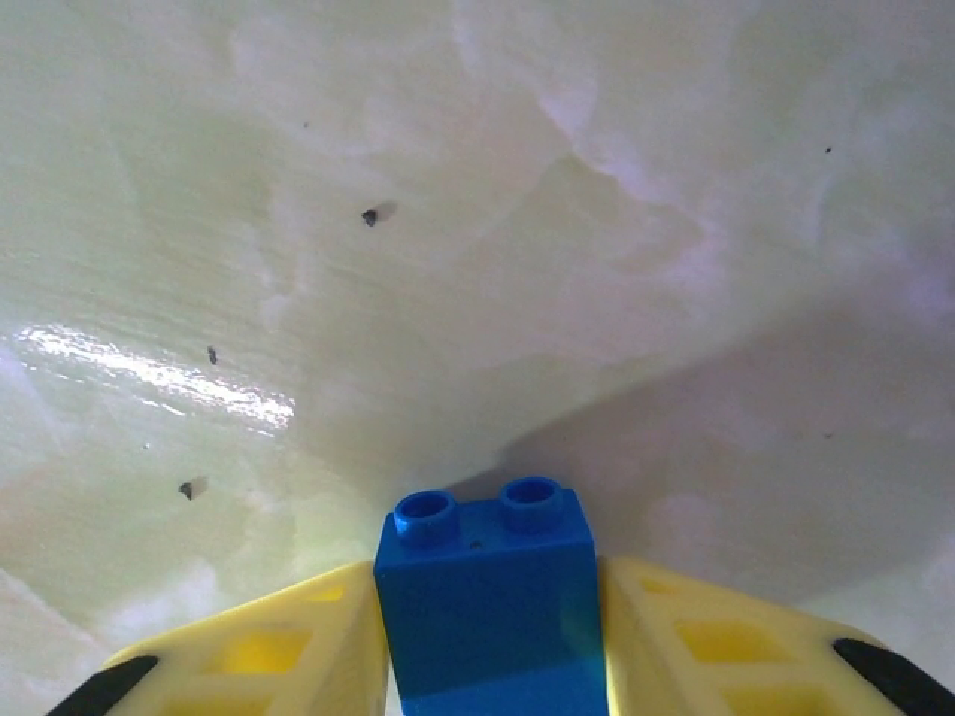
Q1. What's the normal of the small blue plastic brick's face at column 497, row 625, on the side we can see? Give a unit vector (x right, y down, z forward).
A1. x=0.03, y=0.22, z=-0.98

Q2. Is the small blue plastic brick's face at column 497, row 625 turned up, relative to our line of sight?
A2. no

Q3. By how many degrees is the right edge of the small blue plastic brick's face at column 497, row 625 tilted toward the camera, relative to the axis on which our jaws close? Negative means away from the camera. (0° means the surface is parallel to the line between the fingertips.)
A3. -3

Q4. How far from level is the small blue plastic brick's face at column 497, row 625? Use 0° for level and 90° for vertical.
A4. 3°

